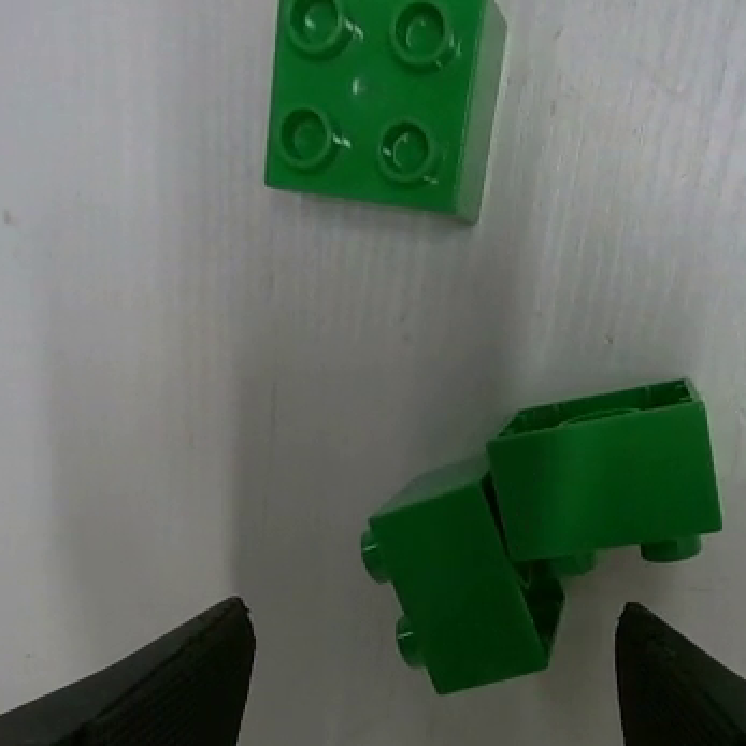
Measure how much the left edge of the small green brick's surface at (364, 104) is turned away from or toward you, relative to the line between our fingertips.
Away from me by 10 degrees.
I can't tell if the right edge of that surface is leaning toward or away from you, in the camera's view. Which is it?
Toward me.
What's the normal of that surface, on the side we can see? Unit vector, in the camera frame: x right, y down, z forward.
(-0.28, 0.11, -0.95)
